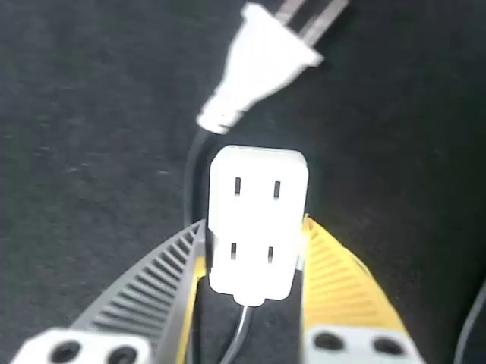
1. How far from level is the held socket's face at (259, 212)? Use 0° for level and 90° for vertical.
5°
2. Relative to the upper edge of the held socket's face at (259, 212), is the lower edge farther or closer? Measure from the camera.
Farther
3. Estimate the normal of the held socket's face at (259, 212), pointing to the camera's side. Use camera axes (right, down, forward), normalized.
[-0.05, 0.41, -0.91]
